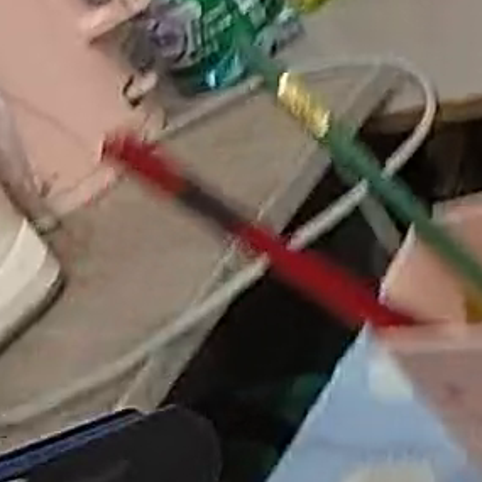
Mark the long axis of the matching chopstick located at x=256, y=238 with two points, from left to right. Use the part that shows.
x=109, y=136 and x=407, y=336
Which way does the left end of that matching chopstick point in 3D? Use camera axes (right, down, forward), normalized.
x=-0.74, y=-0.47, z=-0.49
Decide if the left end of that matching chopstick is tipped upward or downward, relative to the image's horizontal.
Up
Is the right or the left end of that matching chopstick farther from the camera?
Right
